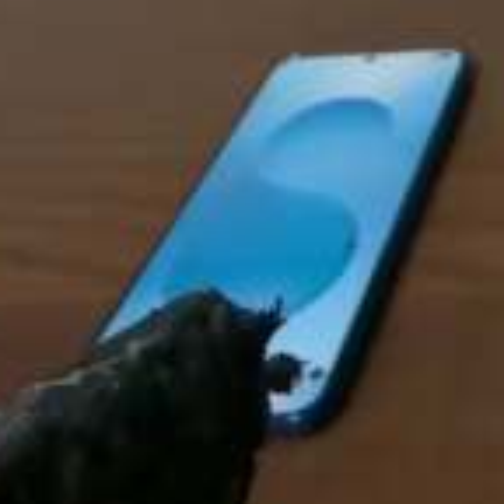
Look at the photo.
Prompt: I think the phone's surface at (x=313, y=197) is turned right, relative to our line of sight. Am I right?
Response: No.

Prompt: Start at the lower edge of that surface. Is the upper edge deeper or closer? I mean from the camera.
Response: Deeper.

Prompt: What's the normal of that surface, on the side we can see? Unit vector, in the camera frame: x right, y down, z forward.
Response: x=-0.32, y=-0.69, z=-0.65

